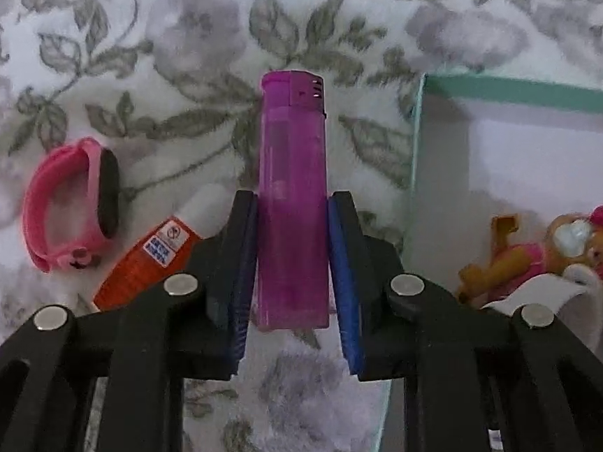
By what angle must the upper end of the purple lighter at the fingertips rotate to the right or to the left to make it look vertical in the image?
turn it left by 1°
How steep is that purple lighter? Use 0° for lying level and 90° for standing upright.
10°
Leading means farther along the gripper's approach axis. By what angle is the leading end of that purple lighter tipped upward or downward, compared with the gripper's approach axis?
up by 50°
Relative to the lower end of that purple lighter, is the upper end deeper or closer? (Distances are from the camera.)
deeper
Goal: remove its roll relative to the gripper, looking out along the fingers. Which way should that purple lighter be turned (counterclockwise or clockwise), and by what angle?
turn it CCW by 1°
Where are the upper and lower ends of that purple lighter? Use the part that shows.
x=294, y=70 and x=291, y=331
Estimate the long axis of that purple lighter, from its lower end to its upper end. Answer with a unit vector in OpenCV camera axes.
[0.00, -0.99, 0.13]
